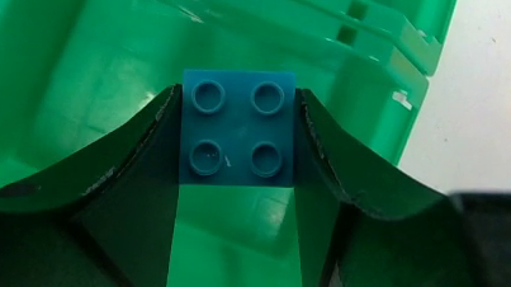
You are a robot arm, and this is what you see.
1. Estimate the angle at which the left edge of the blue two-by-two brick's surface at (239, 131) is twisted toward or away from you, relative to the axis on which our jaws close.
1 degree toward
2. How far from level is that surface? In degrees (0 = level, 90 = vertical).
9 degrees
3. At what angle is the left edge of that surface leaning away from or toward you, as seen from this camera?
1 degree away
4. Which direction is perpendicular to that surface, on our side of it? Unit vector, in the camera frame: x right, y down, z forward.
[0.01, 0.02, -1.00]
